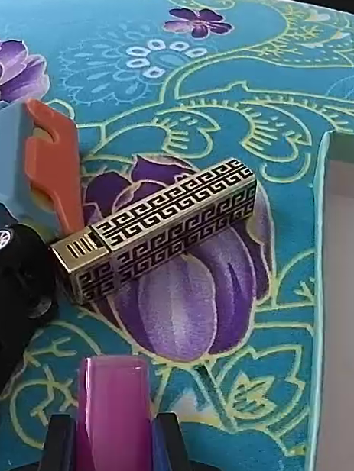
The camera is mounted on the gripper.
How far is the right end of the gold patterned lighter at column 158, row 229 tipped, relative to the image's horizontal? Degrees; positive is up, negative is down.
29
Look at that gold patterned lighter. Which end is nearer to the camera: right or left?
left
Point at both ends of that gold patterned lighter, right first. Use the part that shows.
column 255, row 176 and column 62, row 283
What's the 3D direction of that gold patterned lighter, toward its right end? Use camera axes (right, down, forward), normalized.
(0.79, -0.45, 0.41)
